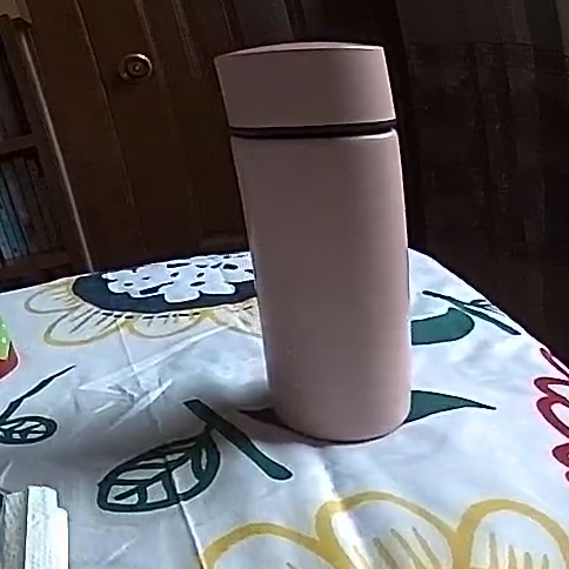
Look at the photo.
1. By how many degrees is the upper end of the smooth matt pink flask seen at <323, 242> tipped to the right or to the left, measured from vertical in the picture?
8° left
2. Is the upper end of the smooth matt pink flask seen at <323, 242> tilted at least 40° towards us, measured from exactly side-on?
no
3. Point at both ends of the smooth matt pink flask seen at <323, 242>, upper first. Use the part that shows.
<286, 44> and <342, 445>
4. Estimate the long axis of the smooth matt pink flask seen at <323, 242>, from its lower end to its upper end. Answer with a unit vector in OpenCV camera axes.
(-0.10, -0.94, -0.33)
